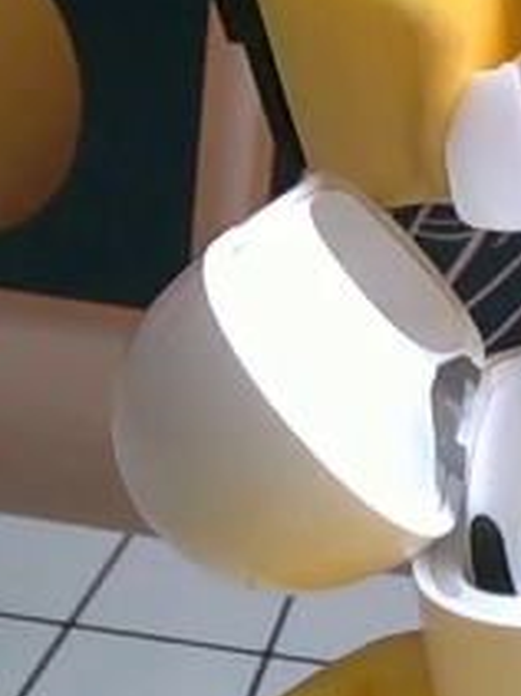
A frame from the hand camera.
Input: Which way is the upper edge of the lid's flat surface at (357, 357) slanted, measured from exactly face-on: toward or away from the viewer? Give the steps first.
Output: Normal (right, down, forward): x=0.63, y=-0.57, z=-0.53
Result: Away.
